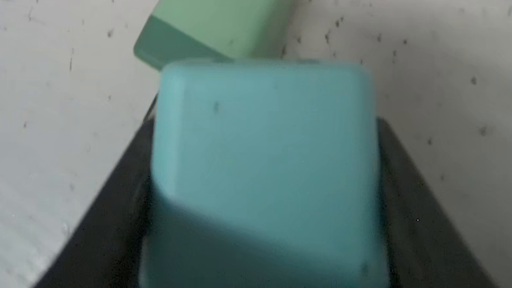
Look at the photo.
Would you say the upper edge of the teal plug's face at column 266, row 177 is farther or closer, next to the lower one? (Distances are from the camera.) closer
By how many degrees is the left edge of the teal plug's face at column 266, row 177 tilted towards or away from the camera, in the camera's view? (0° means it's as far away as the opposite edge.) 1° away from the camera
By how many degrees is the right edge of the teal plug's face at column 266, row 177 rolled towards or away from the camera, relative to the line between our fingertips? 2° towards the camera
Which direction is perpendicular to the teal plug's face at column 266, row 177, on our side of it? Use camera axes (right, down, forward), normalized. [-0.04, 0.10, -0.99]
